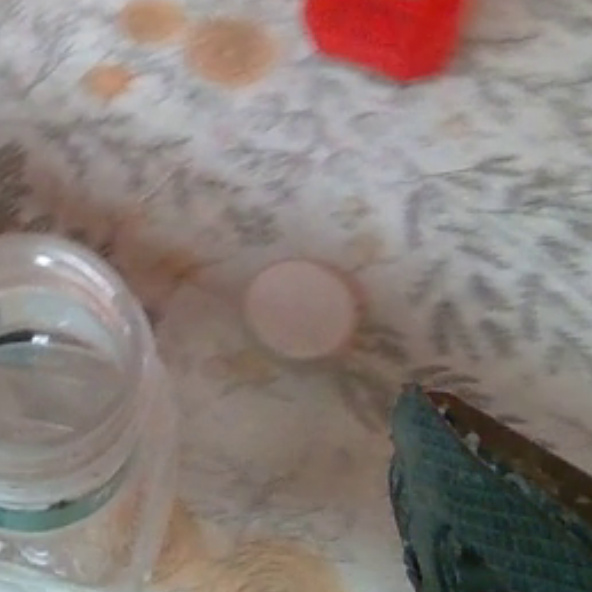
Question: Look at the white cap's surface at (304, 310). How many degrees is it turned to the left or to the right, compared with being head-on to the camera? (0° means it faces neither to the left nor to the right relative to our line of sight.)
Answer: 6 degrees right

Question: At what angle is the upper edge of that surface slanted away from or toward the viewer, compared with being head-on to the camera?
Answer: 24 degrees away

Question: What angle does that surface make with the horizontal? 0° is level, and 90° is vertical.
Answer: 0 degrees

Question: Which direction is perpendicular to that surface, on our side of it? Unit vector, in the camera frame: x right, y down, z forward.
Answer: [0.09, -0.41, -0.91]

